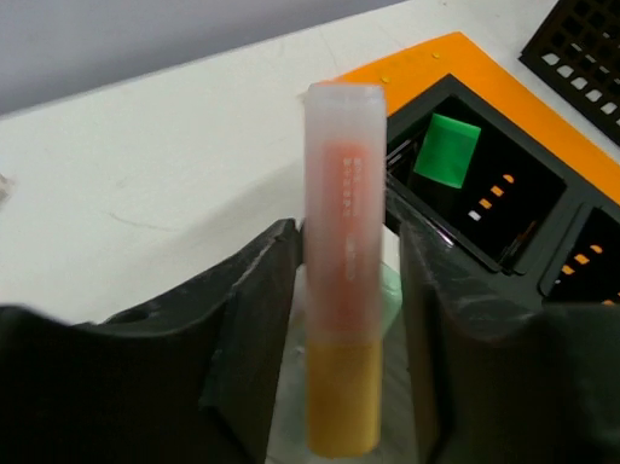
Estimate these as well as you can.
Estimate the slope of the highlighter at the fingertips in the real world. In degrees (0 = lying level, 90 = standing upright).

43 degrees

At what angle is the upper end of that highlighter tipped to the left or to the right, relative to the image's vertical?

0 degrees

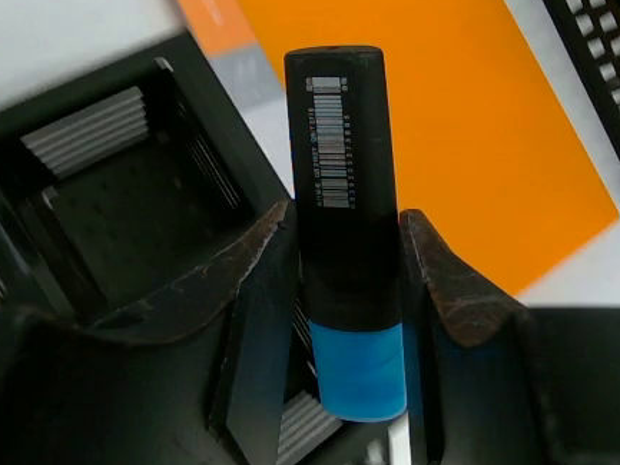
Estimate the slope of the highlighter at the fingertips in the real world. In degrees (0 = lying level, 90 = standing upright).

27 degrees

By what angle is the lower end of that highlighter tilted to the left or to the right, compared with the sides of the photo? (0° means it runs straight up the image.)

Right by 5 degrees

